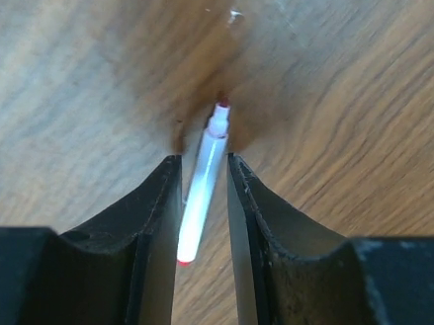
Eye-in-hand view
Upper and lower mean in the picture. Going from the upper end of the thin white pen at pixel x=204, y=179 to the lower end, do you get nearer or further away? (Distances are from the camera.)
further away
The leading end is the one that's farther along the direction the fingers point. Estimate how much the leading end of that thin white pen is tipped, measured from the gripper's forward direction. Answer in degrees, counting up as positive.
66
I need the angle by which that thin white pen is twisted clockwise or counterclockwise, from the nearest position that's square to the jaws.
clockwise by 14°
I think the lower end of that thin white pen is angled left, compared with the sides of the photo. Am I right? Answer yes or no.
yes
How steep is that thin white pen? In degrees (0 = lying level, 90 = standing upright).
4°
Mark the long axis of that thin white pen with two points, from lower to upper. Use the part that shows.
x=182, y=265 and x=225, y=99
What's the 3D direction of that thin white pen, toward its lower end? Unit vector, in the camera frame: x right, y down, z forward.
[-0.23, 0.82, 0.52]
